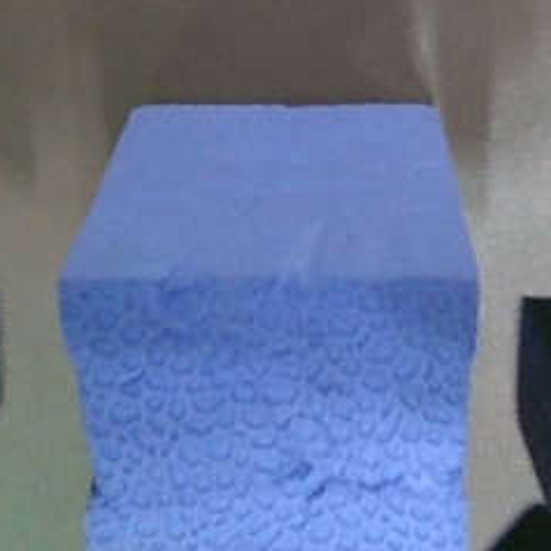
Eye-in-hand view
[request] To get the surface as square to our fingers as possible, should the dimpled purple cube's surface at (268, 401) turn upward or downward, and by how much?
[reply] turn it 7 degrees up
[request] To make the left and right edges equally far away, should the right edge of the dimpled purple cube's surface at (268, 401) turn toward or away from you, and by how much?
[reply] turn it 7 degrees away from me
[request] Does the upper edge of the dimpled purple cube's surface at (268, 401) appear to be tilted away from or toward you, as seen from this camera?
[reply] toward
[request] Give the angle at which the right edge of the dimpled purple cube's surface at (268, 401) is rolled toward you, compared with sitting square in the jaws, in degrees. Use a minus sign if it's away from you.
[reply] 3
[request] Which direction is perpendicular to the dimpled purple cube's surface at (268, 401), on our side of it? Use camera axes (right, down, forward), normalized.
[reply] [-0.10, 0.48, -0.87]
